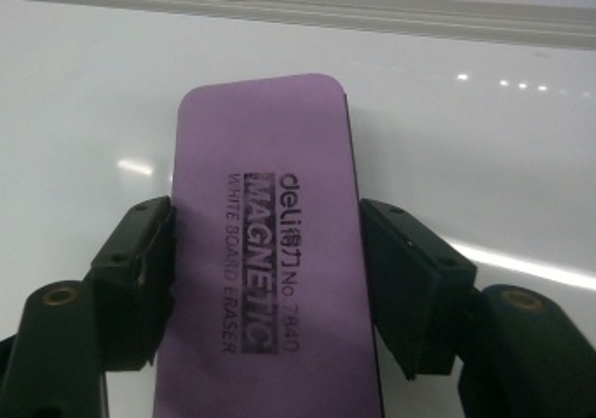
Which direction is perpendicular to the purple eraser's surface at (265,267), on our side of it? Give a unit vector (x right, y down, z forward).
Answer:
x=0.00, y=-0.32, z=-0.95
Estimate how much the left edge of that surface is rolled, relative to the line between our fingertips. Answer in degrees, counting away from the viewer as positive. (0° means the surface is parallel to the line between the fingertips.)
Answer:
11
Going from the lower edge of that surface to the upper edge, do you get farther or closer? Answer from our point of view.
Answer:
farther
